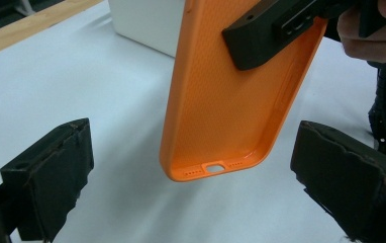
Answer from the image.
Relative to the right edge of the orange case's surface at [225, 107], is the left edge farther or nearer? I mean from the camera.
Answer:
Nearer.
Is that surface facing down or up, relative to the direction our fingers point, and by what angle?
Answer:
Down by 14°.
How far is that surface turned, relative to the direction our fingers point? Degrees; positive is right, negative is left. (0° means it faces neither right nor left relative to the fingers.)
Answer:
24
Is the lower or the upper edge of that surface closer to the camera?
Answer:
The upper edge.
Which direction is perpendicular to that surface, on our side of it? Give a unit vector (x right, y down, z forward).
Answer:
x=0.48, y=0.48, z=-0.74
